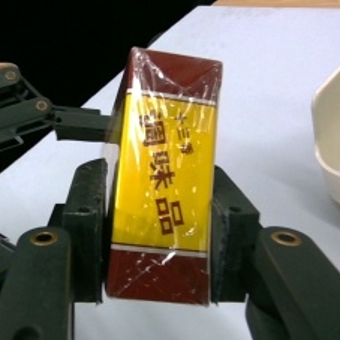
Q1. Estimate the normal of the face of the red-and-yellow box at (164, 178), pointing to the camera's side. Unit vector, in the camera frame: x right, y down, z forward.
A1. [0.21, -0.09, -0.97]

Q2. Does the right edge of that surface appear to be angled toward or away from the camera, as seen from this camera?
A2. away

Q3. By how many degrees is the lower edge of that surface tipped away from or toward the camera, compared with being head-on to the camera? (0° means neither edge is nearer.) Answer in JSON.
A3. {"direction": "toward", "degrees": 4}

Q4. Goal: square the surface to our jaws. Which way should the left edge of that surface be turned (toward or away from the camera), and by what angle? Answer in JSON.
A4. {"turn": "away", "degrees": 3}

